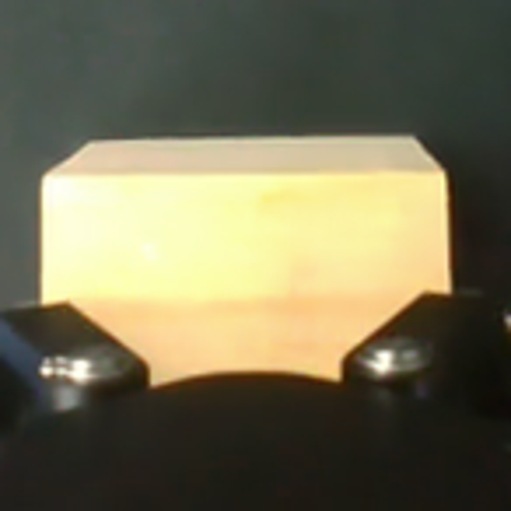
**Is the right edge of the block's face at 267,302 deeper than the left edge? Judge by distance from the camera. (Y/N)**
Y

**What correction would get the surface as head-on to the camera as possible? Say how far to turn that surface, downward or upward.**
Turn it 4 degrees up.

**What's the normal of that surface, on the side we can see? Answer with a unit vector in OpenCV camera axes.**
[0.29, 0.03, -0.96]

